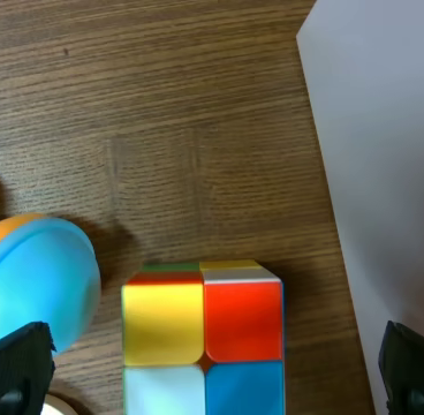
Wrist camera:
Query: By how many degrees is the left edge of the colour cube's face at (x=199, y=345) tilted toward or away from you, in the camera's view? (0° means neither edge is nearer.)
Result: 0°
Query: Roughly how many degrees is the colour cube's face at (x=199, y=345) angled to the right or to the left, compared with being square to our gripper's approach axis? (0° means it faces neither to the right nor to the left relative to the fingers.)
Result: To the right by 4°
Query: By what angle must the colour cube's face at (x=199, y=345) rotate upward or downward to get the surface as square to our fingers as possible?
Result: Turn it downward by 26°
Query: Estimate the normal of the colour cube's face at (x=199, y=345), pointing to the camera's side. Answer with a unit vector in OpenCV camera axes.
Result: x=0.04, y=0.01, z=-1.00
